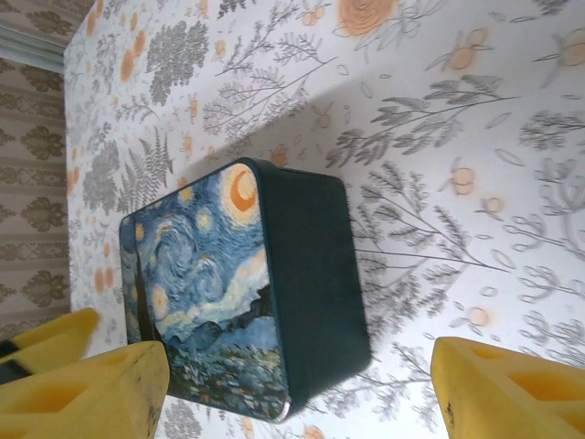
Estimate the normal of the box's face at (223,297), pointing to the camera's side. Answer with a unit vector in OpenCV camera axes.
(-0.68, 0.00, -0.73)
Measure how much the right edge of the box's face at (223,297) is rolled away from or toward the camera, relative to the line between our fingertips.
Toward by 43 deg
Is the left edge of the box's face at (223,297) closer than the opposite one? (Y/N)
N
